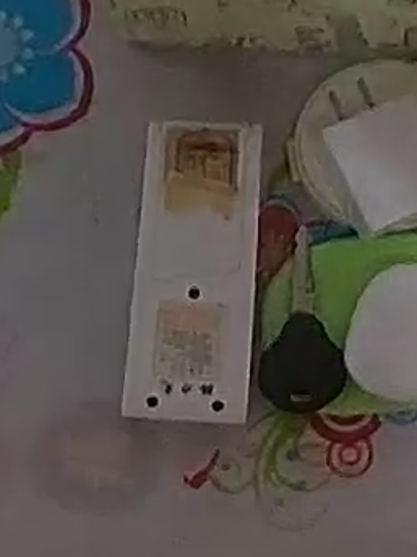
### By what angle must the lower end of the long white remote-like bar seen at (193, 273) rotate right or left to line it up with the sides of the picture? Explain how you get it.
Ends: lower (176, 424); upper (208, 121)
Result: Turn it 6° right.

